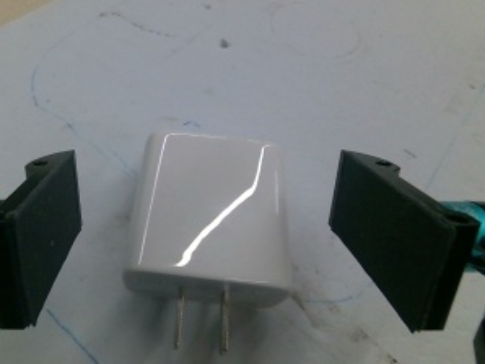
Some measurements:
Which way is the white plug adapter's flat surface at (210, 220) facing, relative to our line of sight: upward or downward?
Up
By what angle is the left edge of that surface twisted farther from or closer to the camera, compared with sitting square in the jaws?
Closer by 1°
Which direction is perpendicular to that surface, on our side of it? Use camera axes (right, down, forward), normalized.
[0.19, -0.52, -0.83]
